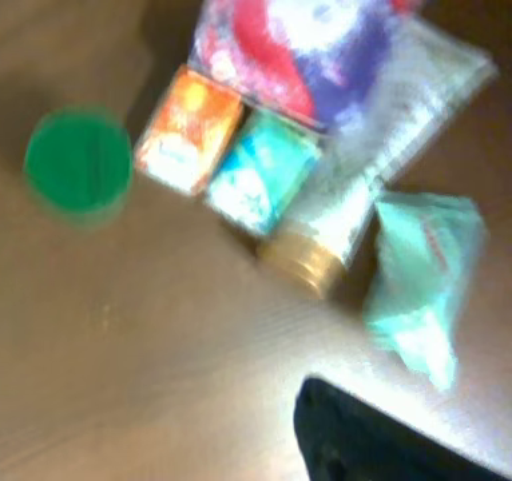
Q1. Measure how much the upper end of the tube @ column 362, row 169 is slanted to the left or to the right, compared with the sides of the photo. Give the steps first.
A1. Ends: upper column 464, row 31; lower column 283, row 277
Result: 36 deg right

